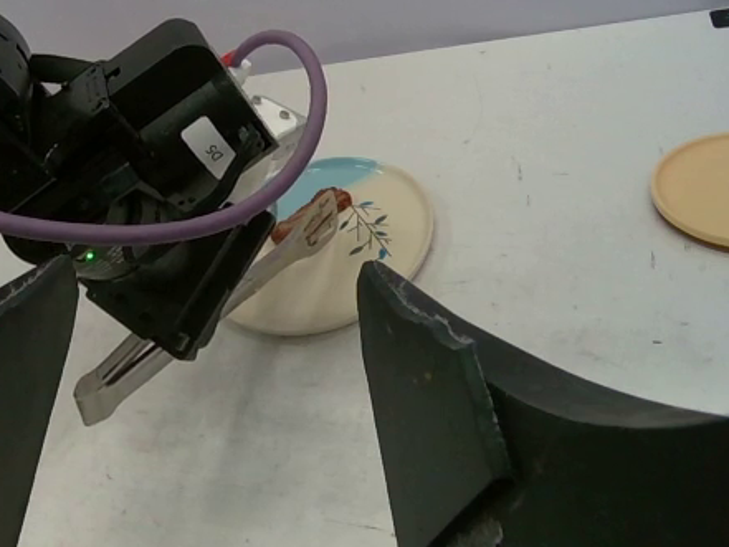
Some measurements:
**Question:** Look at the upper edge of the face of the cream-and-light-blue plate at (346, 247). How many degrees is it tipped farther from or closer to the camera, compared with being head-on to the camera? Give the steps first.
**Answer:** Normal (right, down, forward): (-0.23, -0.66, -0.71)
Result: 46° farther from the camera

